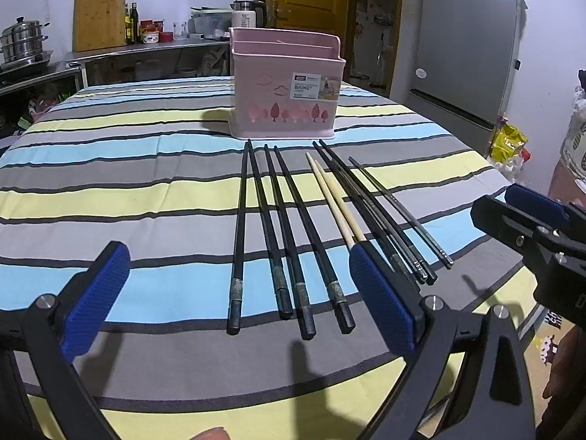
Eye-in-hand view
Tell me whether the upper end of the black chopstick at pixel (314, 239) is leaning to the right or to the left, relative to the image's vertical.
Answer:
to the left
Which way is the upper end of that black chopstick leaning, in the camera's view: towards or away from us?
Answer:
away from us
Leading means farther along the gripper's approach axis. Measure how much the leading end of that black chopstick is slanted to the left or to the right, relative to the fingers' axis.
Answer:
5 deg to the left
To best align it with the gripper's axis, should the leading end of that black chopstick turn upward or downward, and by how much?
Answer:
turn it 16 deg downward
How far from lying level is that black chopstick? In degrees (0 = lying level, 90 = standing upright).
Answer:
1 deg
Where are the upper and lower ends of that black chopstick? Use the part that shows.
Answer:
(275, 147) and (350, 332)
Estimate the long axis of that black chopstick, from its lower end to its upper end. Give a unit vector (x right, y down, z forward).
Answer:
(-0.25, -0.67, 0.70)
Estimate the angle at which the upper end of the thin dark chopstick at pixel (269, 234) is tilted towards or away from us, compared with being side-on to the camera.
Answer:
48 deg away from us
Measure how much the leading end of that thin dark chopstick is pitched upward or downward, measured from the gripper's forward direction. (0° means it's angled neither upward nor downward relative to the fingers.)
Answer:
16 deg upward
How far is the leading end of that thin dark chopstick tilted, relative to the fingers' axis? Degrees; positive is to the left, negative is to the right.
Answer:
4
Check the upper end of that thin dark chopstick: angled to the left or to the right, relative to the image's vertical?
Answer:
to the left
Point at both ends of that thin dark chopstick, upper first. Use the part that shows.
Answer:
(251, 150) and (287, 319)
